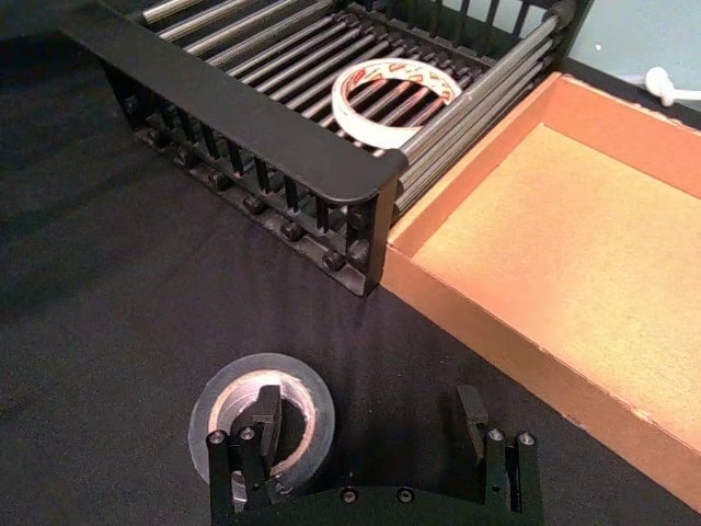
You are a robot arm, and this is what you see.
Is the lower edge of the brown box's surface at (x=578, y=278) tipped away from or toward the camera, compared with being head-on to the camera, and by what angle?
toward by 37 degrees

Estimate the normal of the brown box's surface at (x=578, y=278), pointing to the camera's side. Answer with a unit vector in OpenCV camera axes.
x=0.01, y=-0.58, z=-0.81

